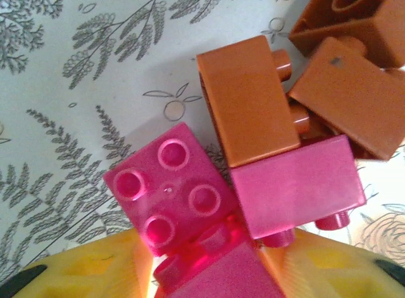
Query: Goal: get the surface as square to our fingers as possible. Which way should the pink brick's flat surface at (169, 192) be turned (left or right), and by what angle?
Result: Turn it 1° right
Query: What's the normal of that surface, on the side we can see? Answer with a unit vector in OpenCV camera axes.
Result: [-0.03, 0.01, -1.00]
